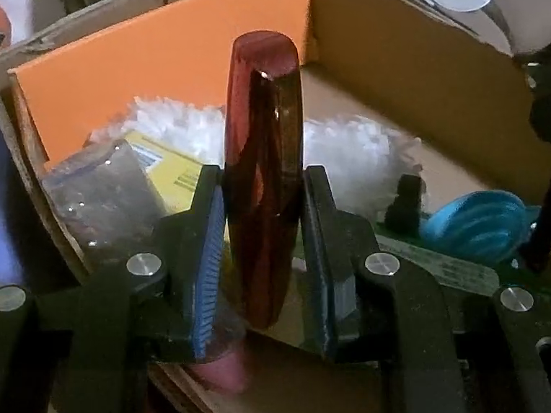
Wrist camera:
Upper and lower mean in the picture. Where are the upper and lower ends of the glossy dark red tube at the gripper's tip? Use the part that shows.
(270, 31) and (260, 328)

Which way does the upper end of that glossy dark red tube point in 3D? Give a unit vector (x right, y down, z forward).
(0.04, -0.85, -0.53)

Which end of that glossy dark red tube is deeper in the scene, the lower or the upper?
the lower end

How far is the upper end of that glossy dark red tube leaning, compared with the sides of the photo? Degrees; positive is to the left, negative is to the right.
-2

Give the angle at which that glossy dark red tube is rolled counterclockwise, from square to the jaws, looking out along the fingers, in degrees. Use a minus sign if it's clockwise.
-1

